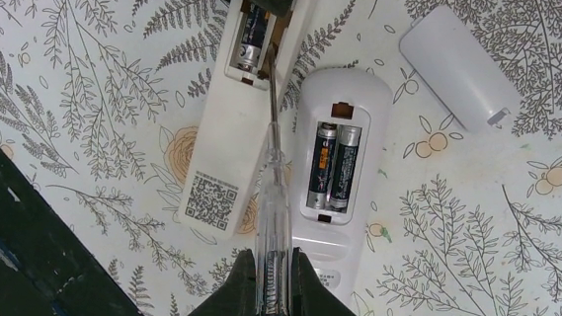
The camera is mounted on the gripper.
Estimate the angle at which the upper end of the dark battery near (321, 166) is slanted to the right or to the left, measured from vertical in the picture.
9° to the right

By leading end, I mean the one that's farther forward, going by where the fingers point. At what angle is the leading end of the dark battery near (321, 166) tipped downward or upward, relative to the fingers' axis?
62° upward

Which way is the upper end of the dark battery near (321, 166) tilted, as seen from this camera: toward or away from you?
toward me

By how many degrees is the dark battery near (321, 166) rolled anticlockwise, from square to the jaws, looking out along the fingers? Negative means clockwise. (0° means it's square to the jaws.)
-8

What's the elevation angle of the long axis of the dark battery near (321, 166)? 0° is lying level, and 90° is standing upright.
0°

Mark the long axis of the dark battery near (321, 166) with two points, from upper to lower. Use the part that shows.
(328, 123) and (314, 208)

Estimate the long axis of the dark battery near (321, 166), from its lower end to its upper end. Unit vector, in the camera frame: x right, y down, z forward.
[0.12, -0.96, -0.25]

